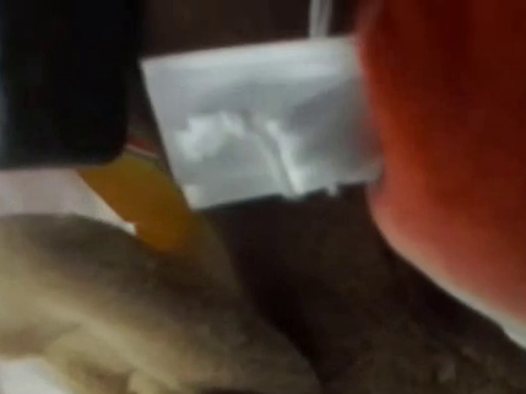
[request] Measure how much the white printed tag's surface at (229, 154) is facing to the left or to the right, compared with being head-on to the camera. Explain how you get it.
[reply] Normal (right, down, forward): [-0.15, 0.37, -0.91]
Result: 11° to the left.
